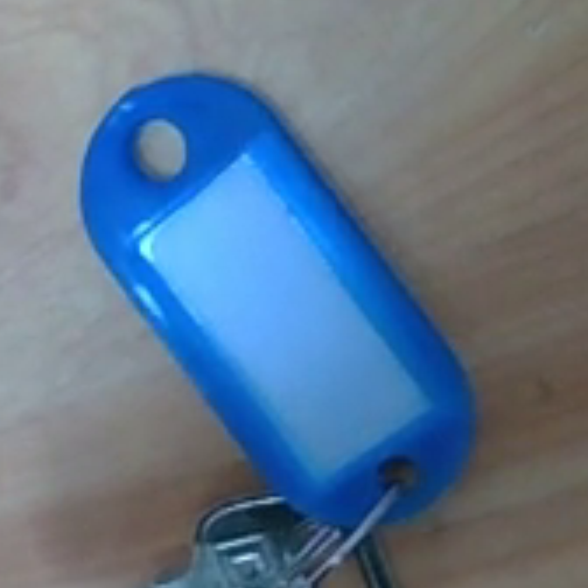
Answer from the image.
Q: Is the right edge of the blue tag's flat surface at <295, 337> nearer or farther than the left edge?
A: Nearer.
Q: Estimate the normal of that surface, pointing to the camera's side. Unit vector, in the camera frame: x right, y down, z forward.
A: x=-0.24, y=0.18, z=-0.95
